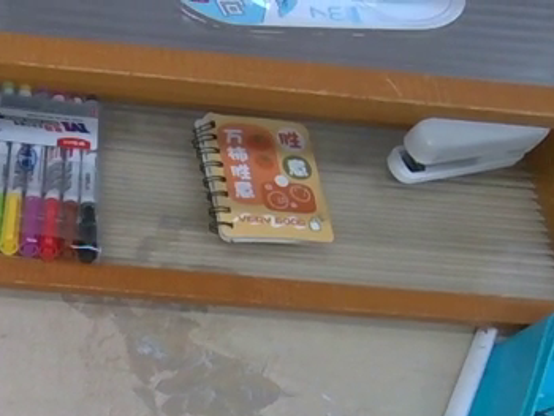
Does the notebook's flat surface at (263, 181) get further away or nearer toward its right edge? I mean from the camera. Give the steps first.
Normal (right, down, forward): x=0.42, y=-0.58, z=-0.70
Result: further away
